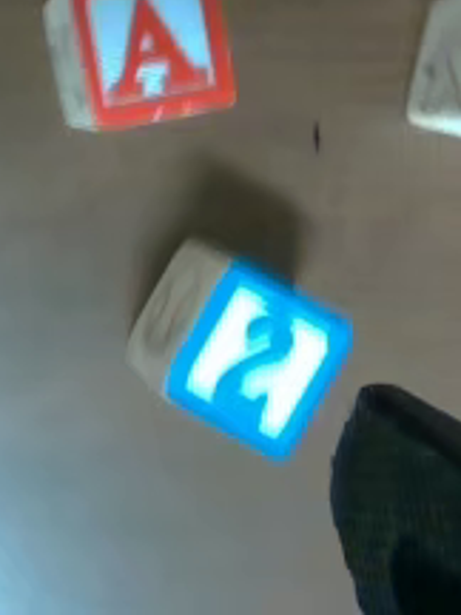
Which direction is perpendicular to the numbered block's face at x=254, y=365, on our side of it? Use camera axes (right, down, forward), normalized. x=0.34, y=0.20, z=-0.92
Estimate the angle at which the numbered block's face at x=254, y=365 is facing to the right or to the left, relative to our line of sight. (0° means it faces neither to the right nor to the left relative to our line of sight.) to the right by 21 degrees
